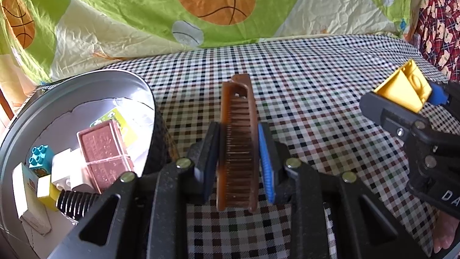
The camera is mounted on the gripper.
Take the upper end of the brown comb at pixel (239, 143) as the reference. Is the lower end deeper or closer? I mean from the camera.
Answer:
closer
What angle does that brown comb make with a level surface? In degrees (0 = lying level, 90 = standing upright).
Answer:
22 degrees
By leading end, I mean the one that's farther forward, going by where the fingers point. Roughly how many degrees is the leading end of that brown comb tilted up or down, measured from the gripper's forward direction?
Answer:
41 degrees up
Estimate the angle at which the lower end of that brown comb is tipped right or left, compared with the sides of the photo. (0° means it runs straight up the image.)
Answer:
1 degree right
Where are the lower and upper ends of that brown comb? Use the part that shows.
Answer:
(240, 212) and (238, 73)
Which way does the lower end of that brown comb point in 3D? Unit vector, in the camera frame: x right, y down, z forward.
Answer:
(-0.01, 0.95, -0.32)
